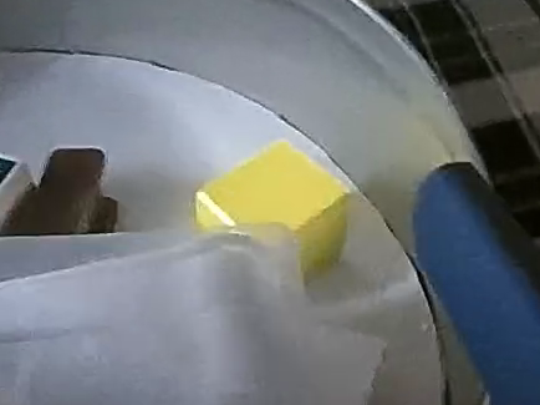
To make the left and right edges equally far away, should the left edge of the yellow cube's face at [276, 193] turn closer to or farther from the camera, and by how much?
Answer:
turn it closer to the camera by 1°
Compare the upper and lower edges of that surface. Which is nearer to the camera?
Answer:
lower
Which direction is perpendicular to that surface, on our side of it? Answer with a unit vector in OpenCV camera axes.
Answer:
x=-0.02, y=-0.59, z=-0.81
